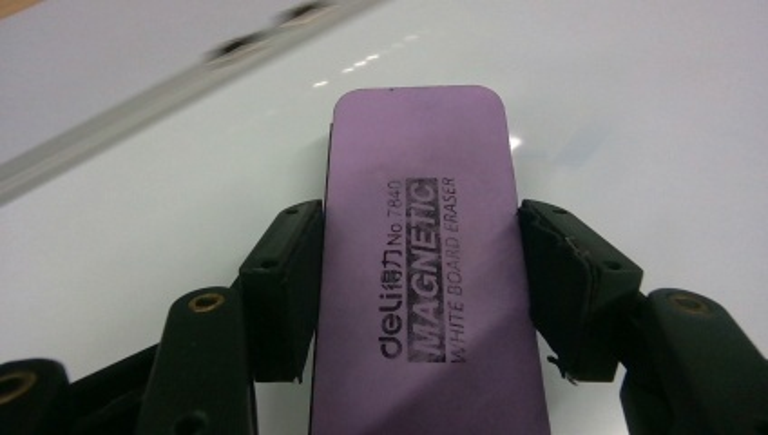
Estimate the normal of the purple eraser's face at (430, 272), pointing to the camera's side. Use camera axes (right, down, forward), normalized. [-0.04, -0.41, -0.91]
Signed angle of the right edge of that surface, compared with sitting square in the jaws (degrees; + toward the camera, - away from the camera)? 2
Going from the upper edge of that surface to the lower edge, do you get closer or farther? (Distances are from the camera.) closer
